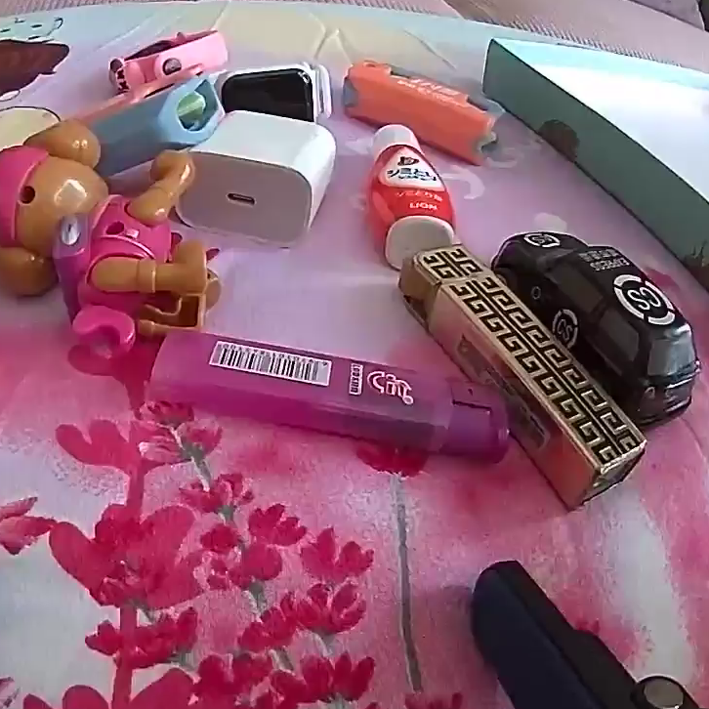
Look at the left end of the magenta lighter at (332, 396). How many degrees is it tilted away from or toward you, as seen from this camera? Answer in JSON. {"direction": "toward", "degrees": 2}
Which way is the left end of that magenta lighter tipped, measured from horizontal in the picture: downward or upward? Up
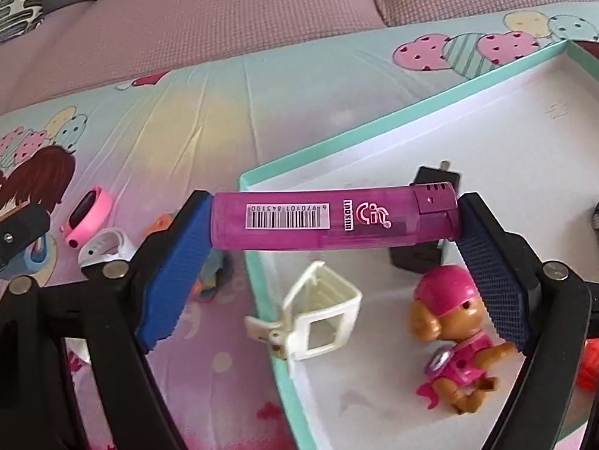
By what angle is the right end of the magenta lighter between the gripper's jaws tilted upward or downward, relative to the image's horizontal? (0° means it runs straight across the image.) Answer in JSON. {"direction": "up", "degrees": 4}
